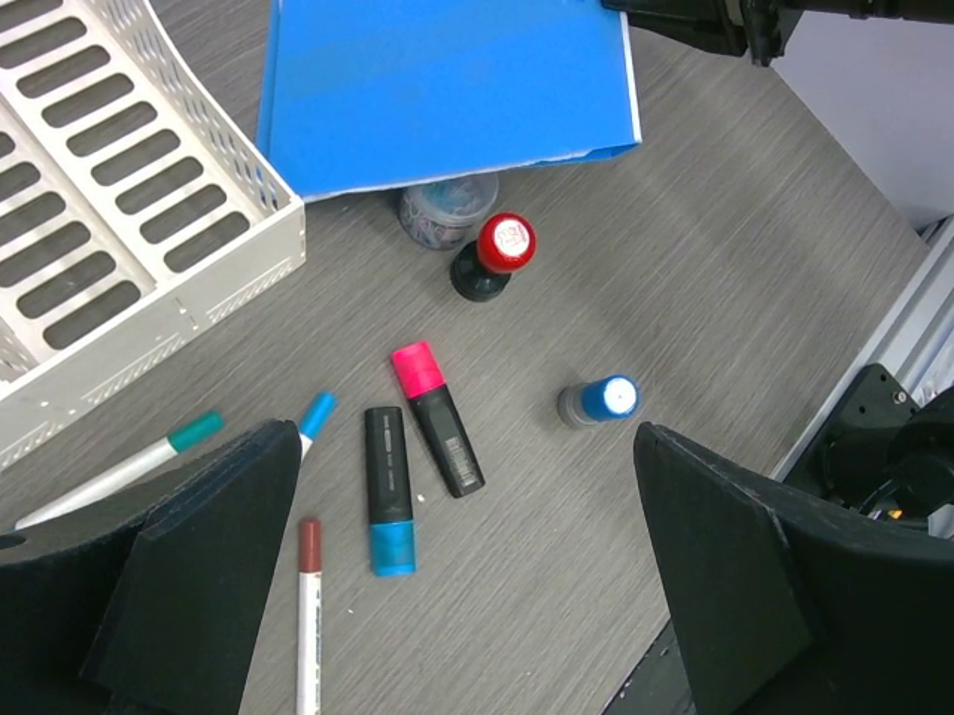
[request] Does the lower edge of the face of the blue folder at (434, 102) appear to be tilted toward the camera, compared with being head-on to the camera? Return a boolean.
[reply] true
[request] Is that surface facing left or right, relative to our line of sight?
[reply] left
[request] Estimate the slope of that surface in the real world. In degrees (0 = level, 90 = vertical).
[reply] 30°
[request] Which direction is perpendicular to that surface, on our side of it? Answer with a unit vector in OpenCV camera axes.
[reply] [-0.24, -0.27, -0.93]
